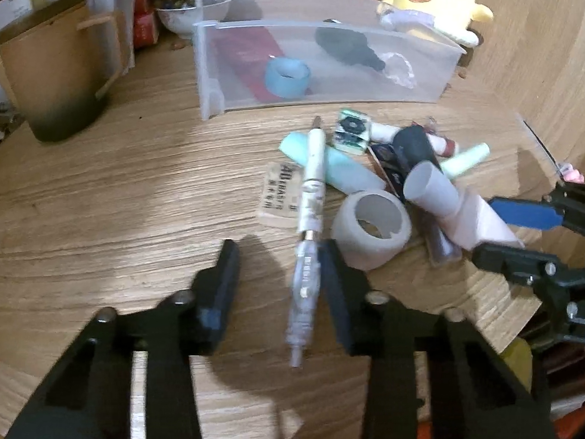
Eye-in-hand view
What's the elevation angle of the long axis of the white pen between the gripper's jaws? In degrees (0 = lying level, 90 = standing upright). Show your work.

Ends: lower (295, 366); upper (318, 116)
Axis, upper to lower (right, down, forward): (-0.10, 0.90, -0.42)
Up: (0.12, -0.52, -0.85)
Result: 7°

